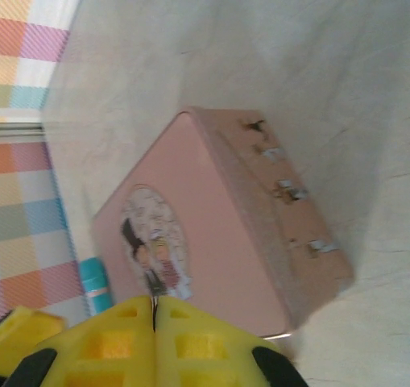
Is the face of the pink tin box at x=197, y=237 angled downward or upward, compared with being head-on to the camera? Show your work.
Normal (right, down, forward): x=-0.71, y=0.13, z=-0.69
Result: Down.
